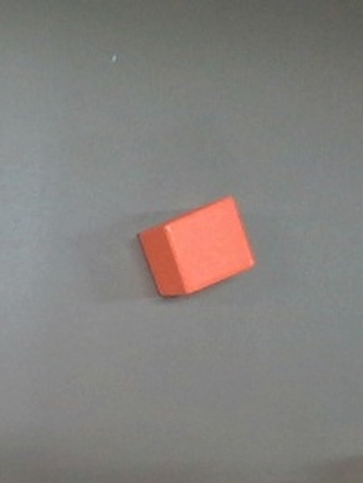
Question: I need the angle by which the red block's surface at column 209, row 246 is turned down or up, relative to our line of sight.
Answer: up by 3°

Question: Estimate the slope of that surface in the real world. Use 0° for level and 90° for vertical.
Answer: 2°

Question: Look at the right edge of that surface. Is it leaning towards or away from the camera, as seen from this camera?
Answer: away from the camera

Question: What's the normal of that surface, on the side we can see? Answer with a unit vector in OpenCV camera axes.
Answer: (0.42, -0.05, -0.90)

